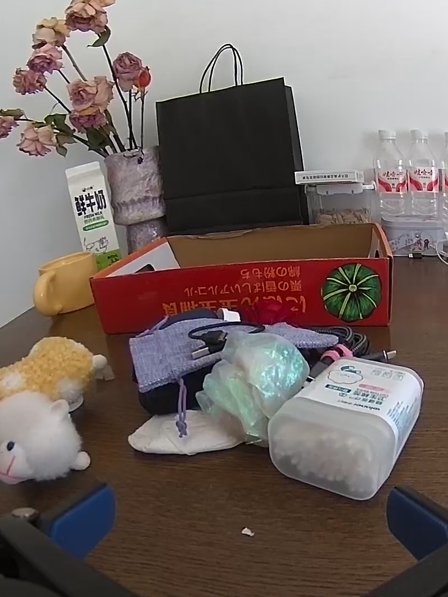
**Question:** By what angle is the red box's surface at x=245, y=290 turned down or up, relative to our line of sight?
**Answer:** Down by 21 degrees.

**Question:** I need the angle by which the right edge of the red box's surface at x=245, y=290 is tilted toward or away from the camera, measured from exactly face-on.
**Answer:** Toward by 13 degrees.

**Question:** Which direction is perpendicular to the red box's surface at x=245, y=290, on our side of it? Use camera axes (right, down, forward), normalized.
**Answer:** x=-0.25, y=0.37, z=-0.89

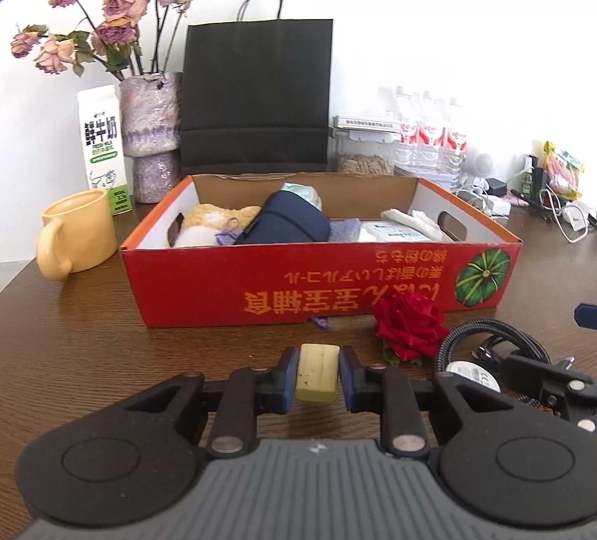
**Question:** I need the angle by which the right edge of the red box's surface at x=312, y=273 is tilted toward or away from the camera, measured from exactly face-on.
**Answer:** Away by 9 degrees.

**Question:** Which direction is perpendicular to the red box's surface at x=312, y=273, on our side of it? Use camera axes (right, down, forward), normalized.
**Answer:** x=0.10, y=0.54, z=-0.84

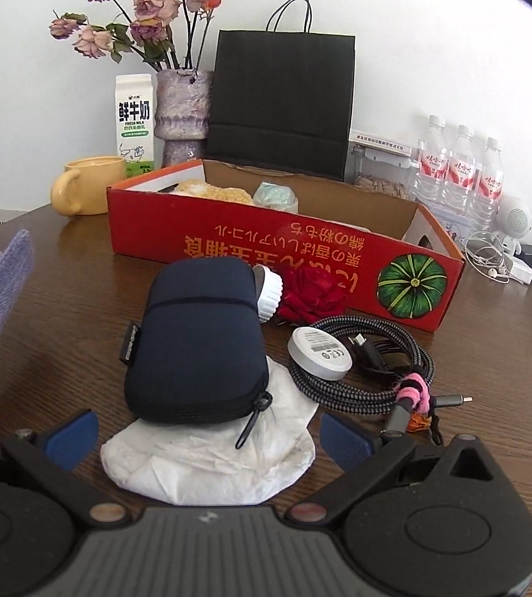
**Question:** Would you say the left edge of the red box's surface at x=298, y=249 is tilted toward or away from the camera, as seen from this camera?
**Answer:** Away.

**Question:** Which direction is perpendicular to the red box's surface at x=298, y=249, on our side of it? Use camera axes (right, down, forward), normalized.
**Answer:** x=-0.26, y=0.50, z=-0.83

